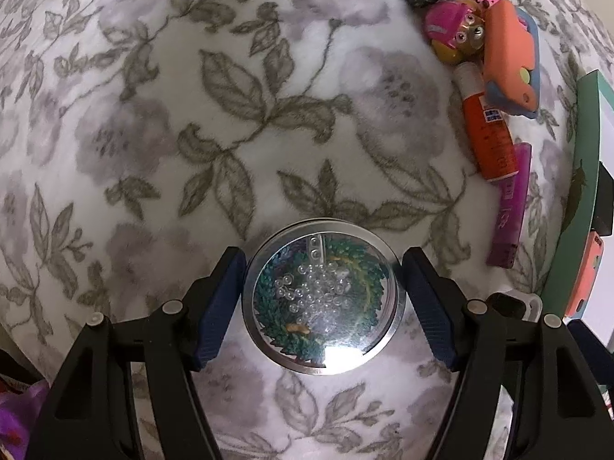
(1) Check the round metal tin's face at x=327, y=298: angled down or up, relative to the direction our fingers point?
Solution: up
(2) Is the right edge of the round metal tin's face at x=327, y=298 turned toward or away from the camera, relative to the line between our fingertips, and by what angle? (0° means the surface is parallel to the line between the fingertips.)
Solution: 7 deg away
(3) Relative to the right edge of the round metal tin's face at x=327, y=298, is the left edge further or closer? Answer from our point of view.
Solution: closer
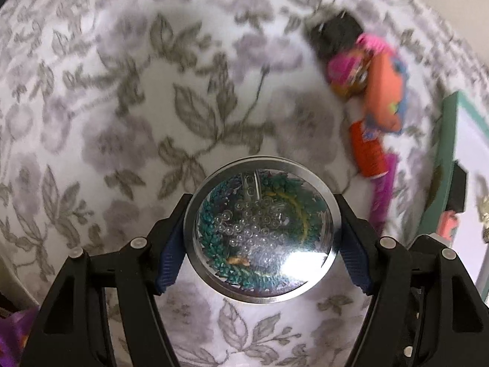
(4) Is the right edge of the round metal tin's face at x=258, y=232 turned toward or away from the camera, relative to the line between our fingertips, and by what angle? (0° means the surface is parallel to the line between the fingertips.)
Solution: 1 deg away
